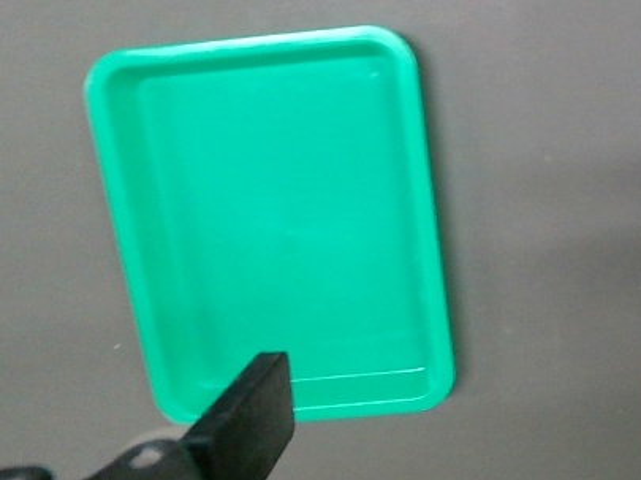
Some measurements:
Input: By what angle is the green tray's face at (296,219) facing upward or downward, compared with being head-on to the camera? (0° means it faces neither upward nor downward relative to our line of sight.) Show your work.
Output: Normal (right, down, forward): (-0.28, 0.31, -0.91)
Result: 17° down
